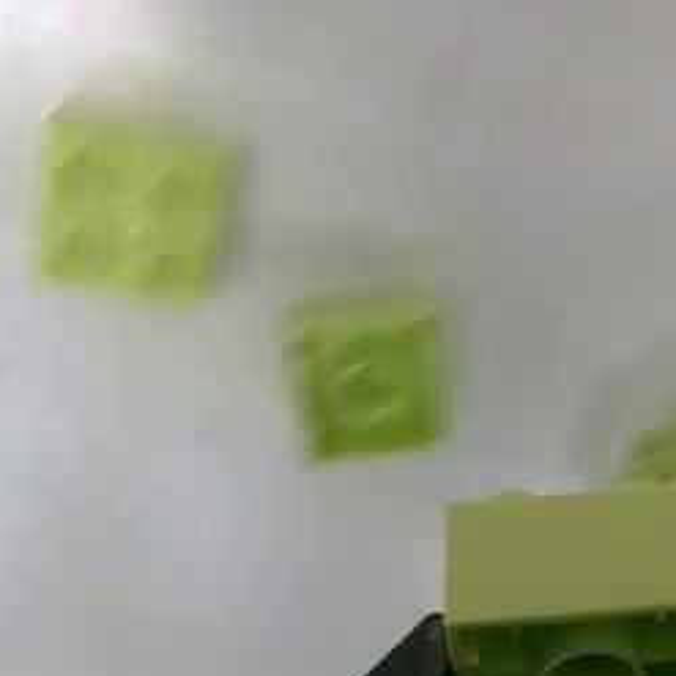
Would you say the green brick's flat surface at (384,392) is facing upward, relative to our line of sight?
no
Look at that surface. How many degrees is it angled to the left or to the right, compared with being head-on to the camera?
right by 10°
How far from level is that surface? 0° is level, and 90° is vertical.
3°
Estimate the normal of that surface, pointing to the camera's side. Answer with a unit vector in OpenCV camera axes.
x=0.13, y=0.30, z=-0.95
